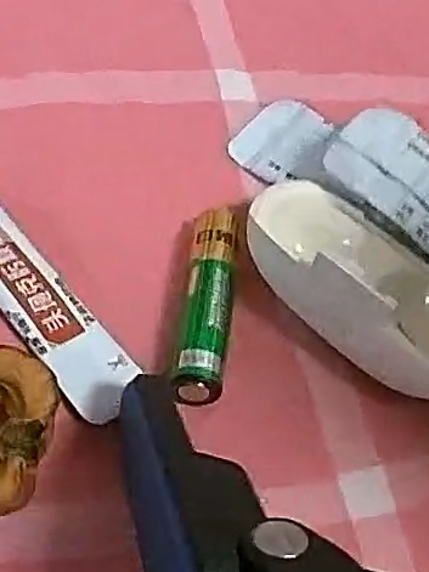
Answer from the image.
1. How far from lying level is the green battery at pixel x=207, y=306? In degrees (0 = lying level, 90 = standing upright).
3°
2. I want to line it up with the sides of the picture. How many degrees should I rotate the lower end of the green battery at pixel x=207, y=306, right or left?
turn it right by 7°
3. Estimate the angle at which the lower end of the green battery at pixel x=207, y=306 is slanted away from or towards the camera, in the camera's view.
towards by 37°
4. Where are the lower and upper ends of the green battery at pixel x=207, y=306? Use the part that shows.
x=194, y=405 and x=217, y=207
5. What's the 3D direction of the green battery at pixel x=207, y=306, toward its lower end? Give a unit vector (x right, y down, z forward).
x=-0.08, y=0.79, z=-0.61
